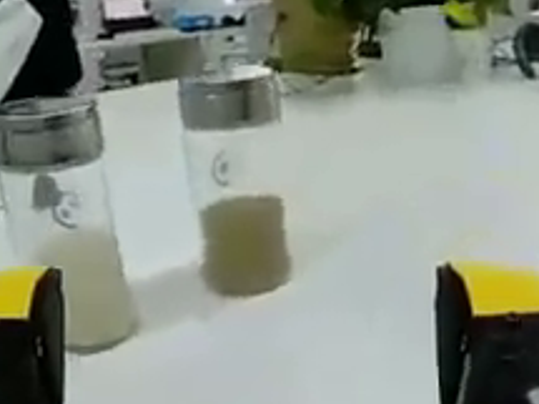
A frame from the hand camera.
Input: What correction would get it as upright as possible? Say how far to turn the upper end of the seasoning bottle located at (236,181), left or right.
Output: turn it 1° right
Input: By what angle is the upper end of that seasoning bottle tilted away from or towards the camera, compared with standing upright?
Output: 1° away
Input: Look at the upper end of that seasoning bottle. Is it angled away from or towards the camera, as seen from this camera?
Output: towards
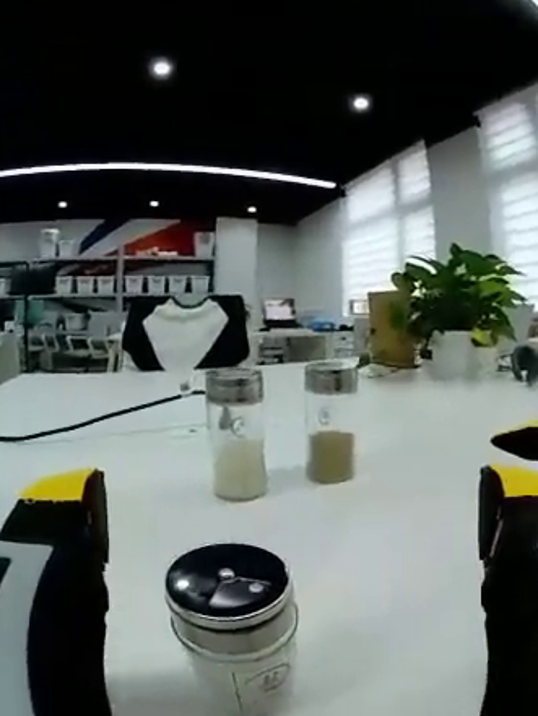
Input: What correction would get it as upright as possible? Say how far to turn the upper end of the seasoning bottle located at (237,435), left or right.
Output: 0°
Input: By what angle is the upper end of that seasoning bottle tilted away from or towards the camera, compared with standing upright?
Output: 1° towards
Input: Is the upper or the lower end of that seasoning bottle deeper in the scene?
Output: lower
